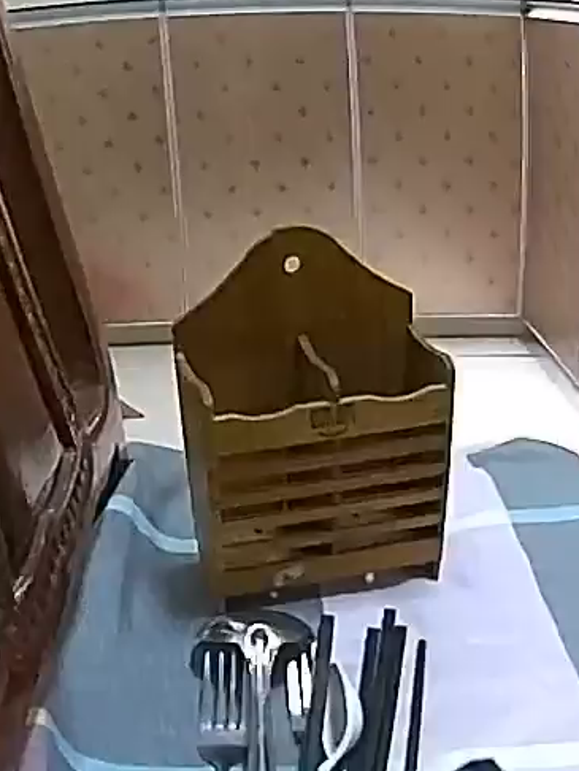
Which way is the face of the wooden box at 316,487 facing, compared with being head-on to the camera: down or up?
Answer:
down
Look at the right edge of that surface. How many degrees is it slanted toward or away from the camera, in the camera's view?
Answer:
20° away from the camera
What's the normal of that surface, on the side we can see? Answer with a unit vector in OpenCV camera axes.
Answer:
(0.28, 0.38, -0.88)
